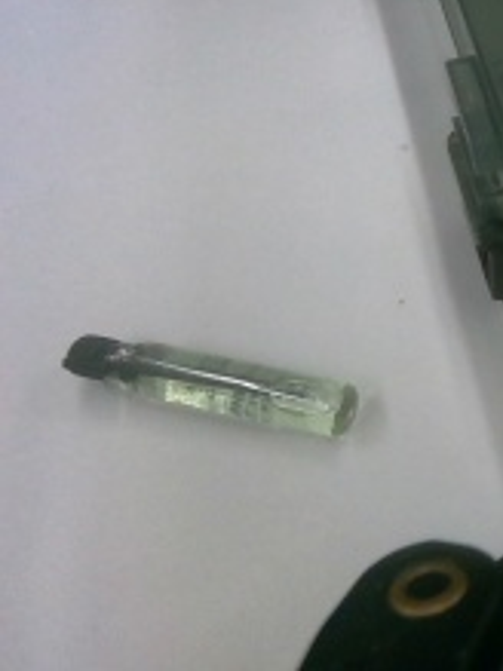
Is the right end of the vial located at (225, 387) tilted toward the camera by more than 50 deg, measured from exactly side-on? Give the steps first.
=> Ends: right (355, 418); left (68, 350)
Axis, left to right (right, down, forward): (0.84, 0.24, -0.49)
Result: No.
